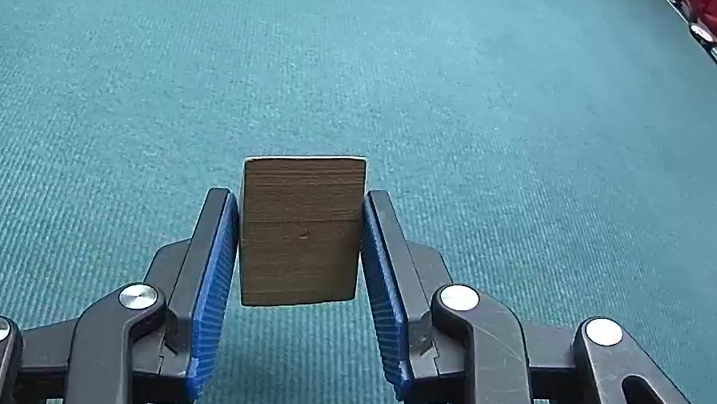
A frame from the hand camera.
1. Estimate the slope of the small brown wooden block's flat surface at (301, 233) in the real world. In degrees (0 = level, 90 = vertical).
52 deg.
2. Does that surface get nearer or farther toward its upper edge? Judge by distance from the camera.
Nearer.
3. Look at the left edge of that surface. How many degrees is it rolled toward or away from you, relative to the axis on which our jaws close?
Toward me by 4 deg.
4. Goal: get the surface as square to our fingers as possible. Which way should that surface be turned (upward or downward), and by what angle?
Turn it downward by 11 deg.
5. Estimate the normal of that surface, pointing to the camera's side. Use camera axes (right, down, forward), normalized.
[0.21, 0.32, -0.93]
